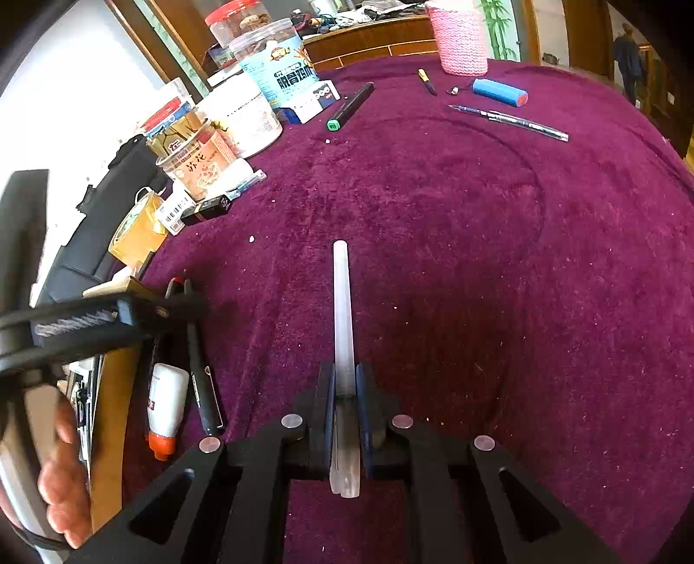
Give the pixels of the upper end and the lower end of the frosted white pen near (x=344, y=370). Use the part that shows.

(x=340, y=240) and (x=349, y=497)

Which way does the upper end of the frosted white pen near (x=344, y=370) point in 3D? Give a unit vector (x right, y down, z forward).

[-0.04, -0.80, 0.60]

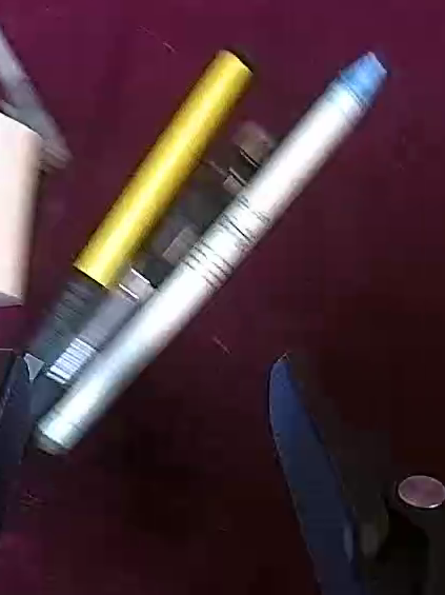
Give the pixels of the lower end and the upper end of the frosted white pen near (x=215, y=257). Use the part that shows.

(x=42, y=448) and (x=379, y=59)

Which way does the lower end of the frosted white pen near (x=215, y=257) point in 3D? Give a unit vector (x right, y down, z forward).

[-0.65, 0.75, -0.13]

